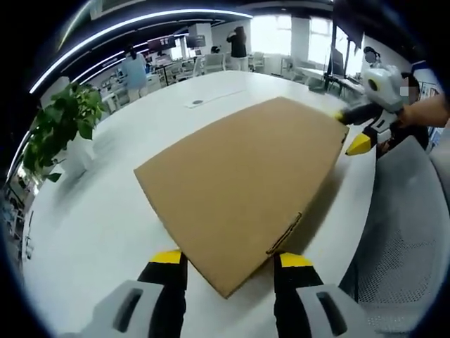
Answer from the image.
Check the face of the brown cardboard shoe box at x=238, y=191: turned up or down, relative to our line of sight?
up
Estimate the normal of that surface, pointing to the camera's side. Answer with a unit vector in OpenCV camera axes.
x=-0.05, y=-0.67, z=-0.74
